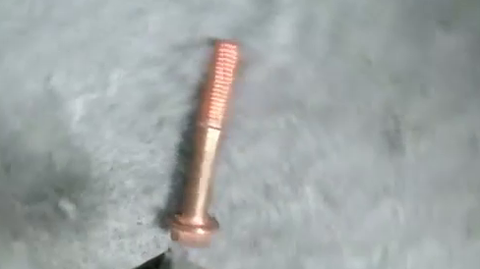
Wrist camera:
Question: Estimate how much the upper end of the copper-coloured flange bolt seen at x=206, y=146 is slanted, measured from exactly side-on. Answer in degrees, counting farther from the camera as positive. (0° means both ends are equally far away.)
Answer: -10

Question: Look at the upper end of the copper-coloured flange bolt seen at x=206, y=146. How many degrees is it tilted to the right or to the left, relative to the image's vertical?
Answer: 10 degrees to the right.

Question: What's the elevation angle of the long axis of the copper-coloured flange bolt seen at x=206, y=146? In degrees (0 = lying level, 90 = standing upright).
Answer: 4 degrees.

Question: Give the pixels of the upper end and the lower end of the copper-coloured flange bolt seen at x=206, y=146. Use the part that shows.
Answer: x=225, y=40 and x=188, y=246

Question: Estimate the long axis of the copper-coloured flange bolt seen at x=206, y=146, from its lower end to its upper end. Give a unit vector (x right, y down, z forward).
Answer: x=0.19, y=-0.97, z=-0.13

